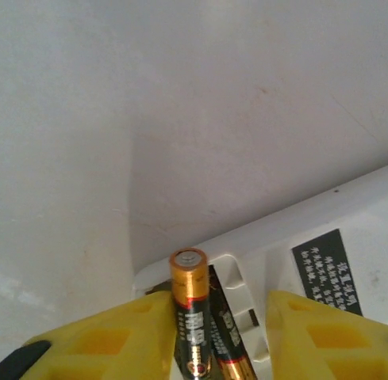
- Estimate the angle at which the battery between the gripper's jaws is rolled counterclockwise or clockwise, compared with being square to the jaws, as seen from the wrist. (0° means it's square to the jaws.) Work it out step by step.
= Ends: upper x=186, y=248; lower x=197, y=379
Axis, lower to upper (right, down, forward): [-0.06, -0.95, -0.32]
Fingers: [0.06, -0.43, 0.90]
Result: counterclockwise by 1°
